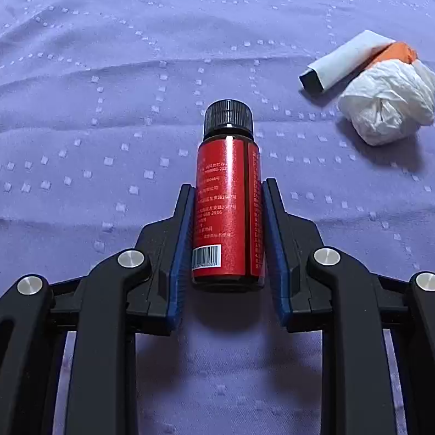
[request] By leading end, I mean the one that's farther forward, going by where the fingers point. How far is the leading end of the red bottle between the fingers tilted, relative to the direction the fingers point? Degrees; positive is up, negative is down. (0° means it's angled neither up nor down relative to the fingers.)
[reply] 37
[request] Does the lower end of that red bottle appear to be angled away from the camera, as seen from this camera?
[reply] no
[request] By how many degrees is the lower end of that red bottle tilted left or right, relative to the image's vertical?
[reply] 1 degree left
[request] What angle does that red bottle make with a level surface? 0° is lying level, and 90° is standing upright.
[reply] 4 degrees
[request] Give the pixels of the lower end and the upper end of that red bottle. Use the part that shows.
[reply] (227, 291) and (230, 99)
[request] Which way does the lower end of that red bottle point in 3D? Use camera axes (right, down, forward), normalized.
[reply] [-0.03, 0.94, -0.33]
